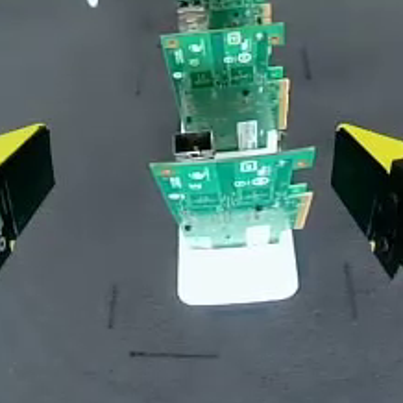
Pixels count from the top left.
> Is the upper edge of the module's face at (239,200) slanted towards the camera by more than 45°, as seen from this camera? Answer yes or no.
yes
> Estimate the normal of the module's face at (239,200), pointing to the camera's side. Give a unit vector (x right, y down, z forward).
x=0.01, y=0.91, z=-0.41
